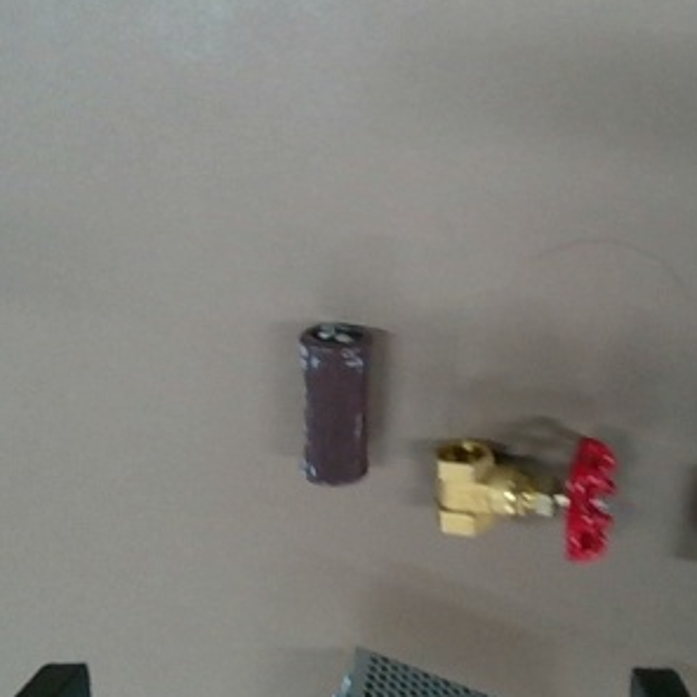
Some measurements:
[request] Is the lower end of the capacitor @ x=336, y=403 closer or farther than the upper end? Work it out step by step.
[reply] Ends: lower x=337, y=483; upper x=336, y=323
Axis, upper to lower (right, down, forward): [0.00, 0.95, 0.30]
Result: Farther
